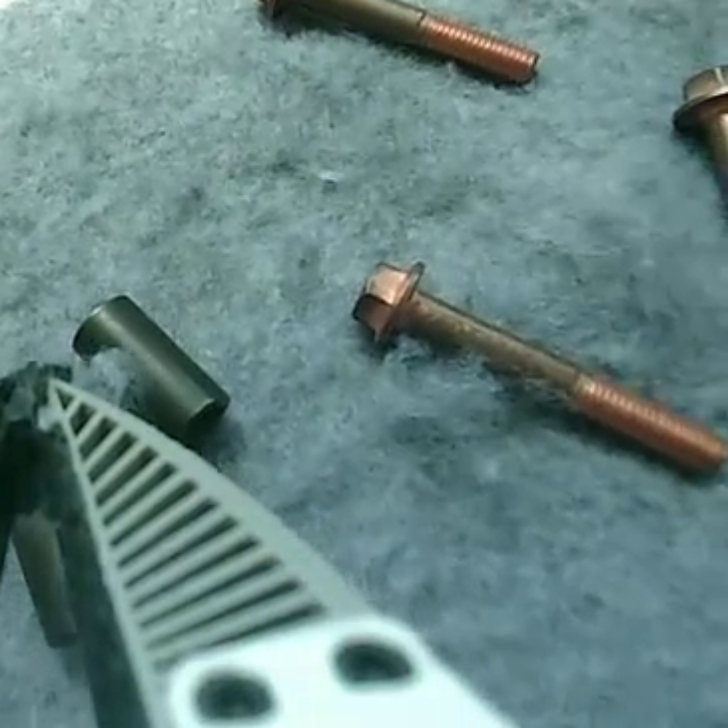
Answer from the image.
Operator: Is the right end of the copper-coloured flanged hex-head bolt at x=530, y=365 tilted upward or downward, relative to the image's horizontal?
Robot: Down
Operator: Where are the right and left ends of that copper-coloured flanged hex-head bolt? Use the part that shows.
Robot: x=724, y=458 and x=365, y=285
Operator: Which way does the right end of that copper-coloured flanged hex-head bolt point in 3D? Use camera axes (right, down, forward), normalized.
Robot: (0.89, 0.46, 0.01)
